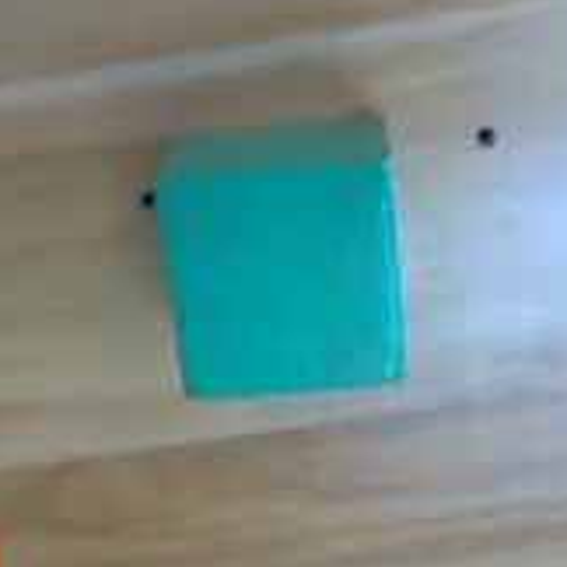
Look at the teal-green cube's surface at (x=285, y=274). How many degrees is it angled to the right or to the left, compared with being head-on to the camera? To the left by 3 degrees.
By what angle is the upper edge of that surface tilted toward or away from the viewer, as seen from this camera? Toward the viewer by 14 degrees.
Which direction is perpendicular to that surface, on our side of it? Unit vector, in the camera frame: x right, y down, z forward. (-0.05, 0.25, -0.97)
